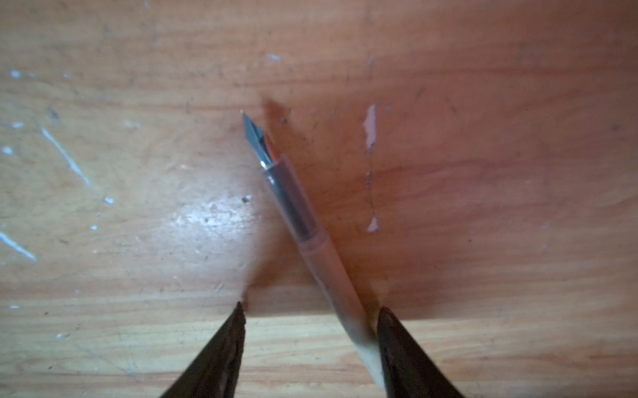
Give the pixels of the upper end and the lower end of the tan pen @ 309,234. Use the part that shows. 245,109 and 386,384
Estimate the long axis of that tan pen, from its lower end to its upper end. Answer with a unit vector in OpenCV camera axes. x=-0.42, y=-0.84, z=-0.33
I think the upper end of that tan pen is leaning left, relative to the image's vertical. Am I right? Yep
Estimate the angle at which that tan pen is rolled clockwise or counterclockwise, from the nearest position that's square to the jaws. Counterclockwise by 26 deg
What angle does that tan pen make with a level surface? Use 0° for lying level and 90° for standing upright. 2 deg
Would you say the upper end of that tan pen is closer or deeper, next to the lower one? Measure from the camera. Closer
